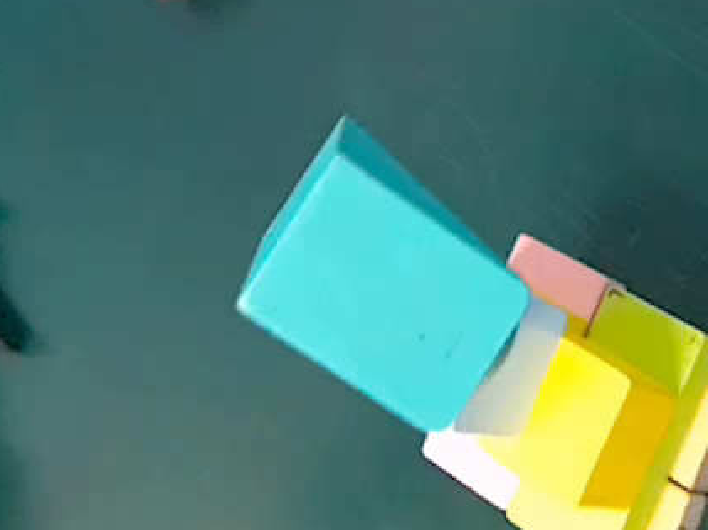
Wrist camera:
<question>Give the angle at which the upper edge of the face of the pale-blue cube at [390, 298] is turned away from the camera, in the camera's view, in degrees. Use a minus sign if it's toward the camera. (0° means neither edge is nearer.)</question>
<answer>-15</answer>
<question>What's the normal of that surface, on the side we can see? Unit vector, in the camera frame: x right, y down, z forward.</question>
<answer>(-0.06, 0.22, -0.97)</answer>
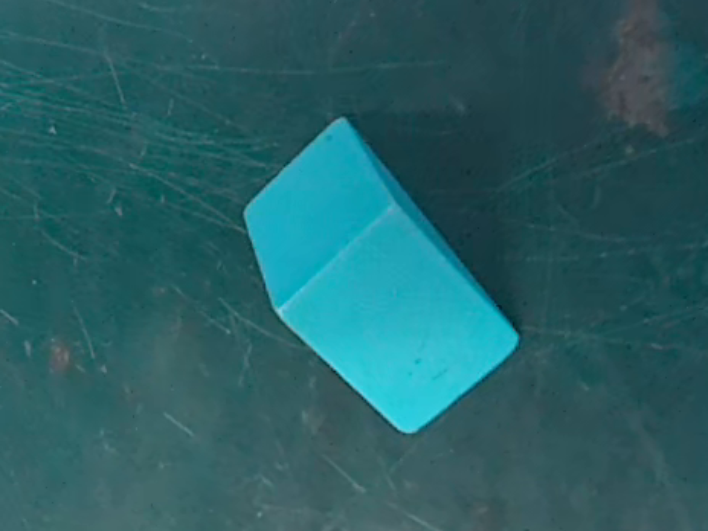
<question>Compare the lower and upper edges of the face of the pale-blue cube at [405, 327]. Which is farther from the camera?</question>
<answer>Lower.</answer>
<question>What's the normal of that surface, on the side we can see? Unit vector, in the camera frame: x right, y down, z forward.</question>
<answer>(0.26, 0.46, -0.85)</answer>
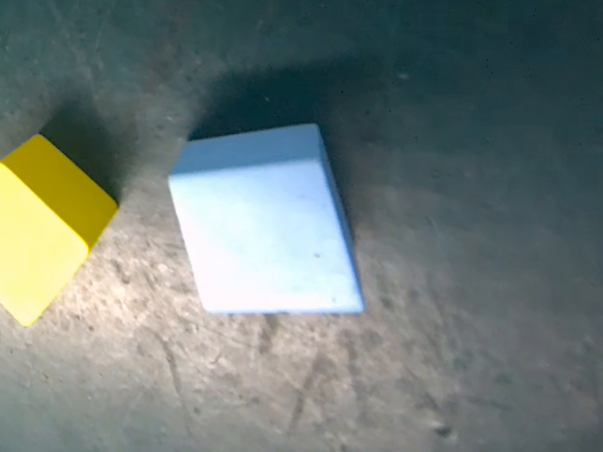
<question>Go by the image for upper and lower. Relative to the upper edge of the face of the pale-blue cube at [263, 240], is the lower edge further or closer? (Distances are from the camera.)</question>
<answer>Further.</answer>
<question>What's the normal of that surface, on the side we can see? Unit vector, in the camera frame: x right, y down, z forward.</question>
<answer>(-0.03, 0.33, -0.94)</answer>
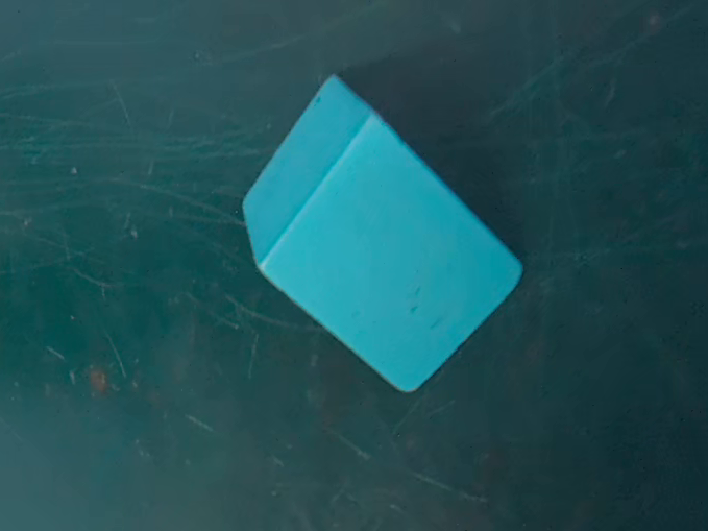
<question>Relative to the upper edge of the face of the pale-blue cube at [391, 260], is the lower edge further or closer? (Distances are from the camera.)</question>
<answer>Further.</answer>
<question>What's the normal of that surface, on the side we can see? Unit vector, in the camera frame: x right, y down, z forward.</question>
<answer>(0.21, 0.31, -0.93)</answer>
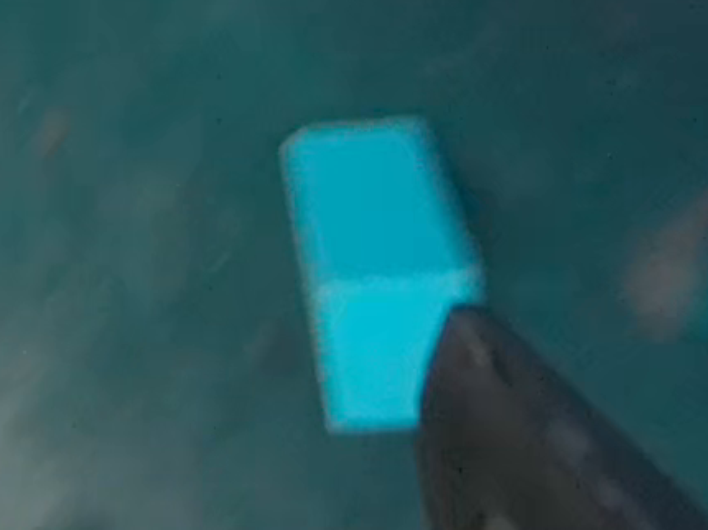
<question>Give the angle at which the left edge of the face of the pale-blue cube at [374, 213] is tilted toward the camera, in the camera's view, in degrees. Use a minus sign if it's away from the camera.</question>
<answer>1</answer>
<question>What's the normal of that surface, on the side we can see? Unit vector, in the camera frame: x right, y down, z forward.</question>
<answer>(0.01, -0.64, -0.76)</answer>
